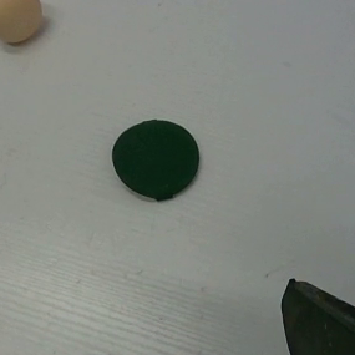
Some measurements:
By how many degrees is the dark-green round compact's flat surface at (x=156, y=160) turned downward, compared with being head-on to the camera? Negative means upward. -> -26
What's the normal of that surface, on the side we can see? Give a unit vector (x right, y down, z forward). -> x=0.01, y=-0.41, z=-0.91
